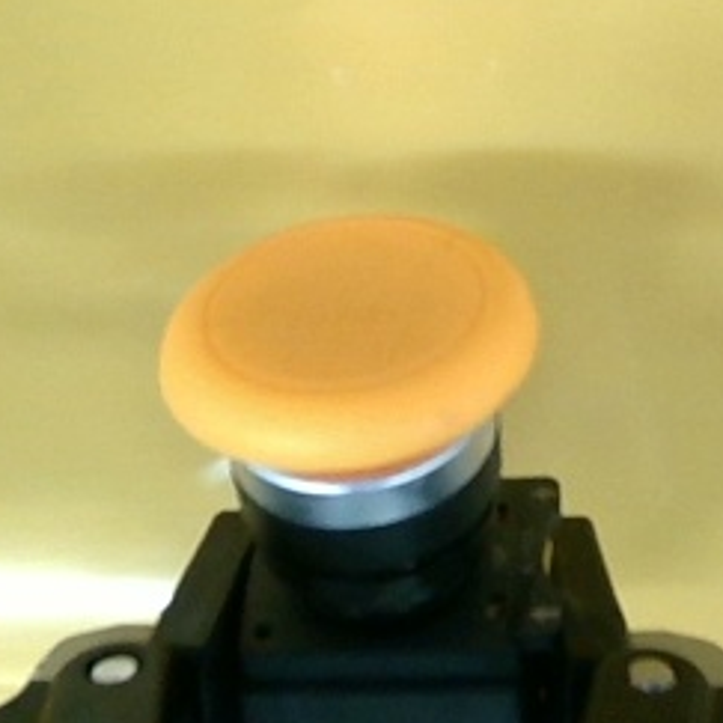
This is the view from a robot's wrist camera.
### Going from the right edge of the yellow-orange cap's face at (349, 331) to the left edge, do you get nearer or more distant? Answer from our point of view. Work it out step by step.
Normal (right, down, forward): [-0.14, -0.71, -0.69]
Result: more distant

